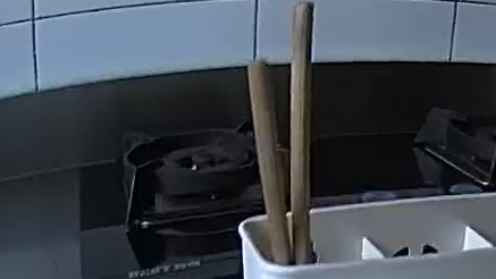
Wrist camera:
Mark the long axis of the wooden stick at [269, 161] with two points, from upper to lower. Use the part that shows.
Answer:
[256, 58] and [284, 264]
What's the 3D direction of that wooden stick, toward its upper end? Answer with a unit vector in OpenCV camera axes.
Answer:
(-0.13, -0.77, -0.63)
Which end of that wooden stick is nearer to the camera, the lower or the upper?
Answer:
Upper.
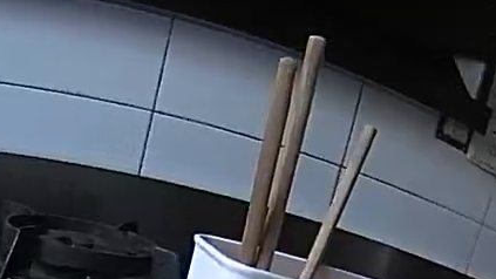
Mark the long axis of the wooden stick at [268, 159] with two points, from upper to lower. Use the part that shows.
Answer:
[287, 57] and [245, 263]
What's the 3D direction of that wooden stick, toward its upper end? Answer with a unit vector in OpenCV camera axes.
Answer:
(0.18, -0.89, -0.42)
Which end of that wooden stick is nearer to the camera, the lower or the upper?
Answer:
Upper.
